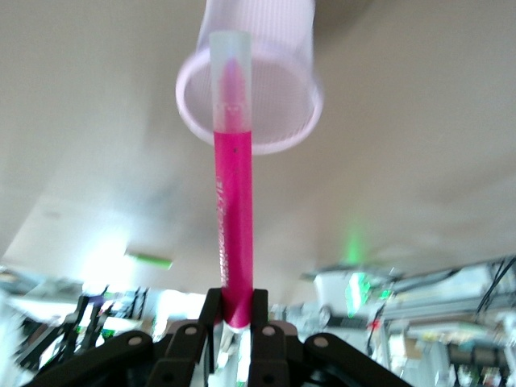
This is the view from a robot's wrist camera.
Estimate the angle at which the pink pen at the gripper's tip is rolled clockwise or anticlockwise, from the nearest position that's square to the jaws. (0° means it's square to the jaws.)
0°

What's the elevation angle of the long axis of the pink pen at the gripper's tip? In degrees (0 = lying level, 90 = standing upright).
42°

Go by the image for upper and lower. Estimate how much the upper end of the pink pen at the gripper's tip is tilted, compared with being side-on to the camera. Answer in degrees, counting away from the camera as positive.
-21

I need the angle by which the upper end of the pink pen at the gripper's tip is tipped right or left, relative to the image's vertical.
left by 2°

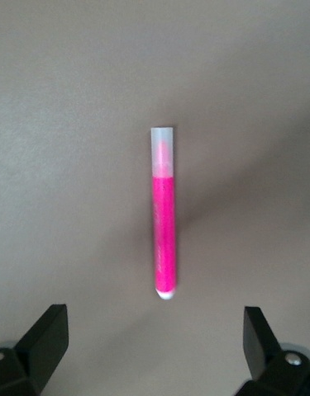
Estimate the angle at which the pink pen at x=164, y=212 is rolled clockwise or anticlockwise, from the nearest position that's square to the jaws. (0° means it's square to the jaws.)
0°

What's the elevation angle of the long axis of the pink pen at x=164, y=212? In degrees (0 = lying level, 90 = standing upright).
0°

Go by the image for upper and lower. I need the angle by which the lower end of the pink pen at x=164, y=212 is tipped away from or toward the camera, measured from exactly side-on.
away by 17°

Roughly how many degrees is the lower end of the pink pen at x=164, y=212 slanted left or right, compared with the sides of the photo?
right by 1°

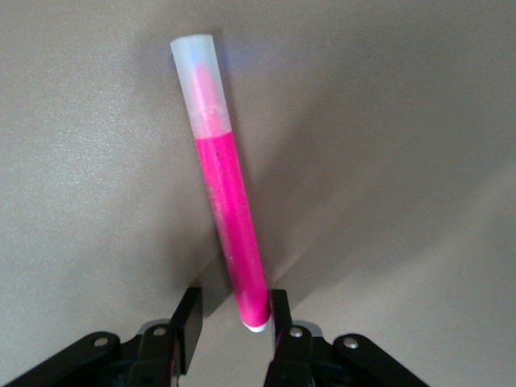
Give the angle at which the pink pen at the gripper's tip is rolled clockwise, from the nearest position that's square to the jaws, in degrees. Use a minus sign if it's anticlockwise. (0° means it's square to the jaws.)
-10

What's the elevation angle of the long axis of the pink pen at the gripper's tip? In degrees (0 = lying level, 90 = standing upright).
1°

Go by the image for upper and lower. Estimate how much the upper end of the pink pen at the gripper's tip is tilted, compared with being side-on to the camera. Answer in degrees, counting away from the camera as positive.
-20

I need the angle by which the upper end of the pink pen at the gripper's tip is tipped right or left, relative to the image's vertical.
left by 13°

